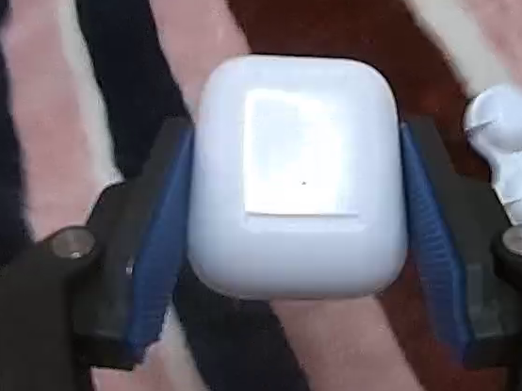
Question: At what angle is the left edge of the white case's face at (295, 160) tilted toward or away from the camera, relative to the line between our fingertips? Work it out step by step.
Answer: Normal (right, down, forward): [-0.03, -0.45, -0.89]
Line between the fingertips: [1.00, 0.01, -0.05]
Result: 0 deg

